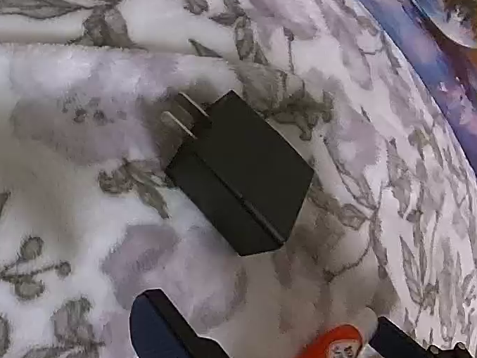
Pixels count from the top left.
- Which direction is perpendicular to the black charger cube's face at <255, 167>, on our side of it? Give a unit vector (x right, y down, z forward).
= x=0.57, y=-0.27, z=-0.78
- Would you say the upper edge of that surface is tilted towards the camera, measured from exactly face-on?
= No
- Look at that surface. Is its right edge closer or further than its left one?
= Further
